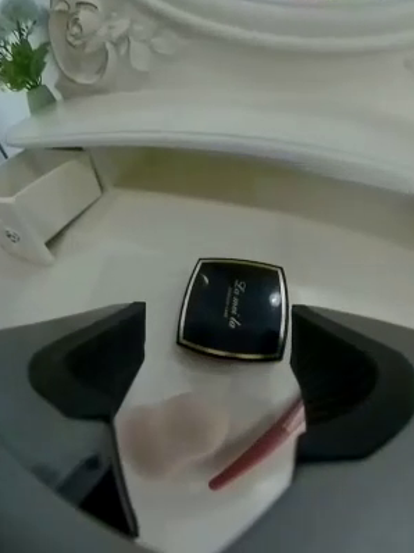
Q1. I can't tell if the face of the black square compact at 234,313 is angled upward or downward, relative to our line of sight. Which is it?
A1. up

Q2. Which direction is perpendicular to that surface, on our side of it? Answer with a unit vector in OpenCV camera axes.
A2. (-0.06, -0.37, -0.93)

